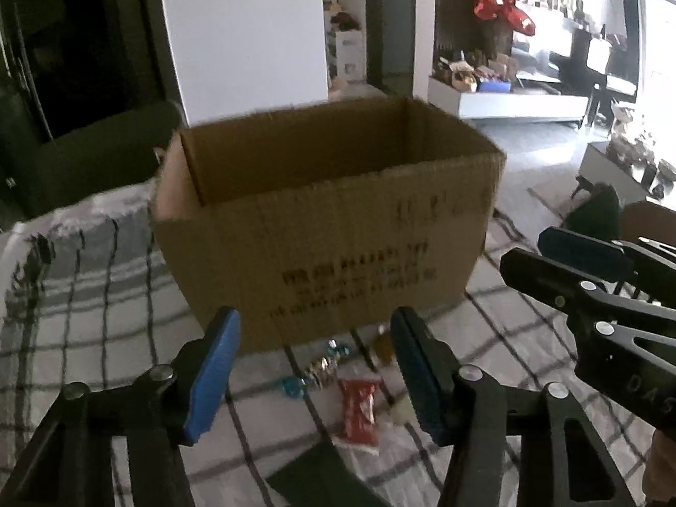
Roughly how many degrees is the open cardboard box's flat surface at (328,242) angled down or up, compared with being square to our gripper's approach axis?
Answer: 24° down
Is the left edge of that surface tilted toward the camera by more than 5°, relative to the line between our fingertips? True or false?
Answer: True
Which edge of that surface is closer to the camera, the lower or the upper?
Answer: The upper edge
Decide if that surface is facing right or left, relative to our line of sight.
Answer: Right
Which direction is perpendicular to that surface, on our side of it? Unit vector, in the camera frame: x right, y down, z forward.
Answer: [0.29, 0.67, -0.69]
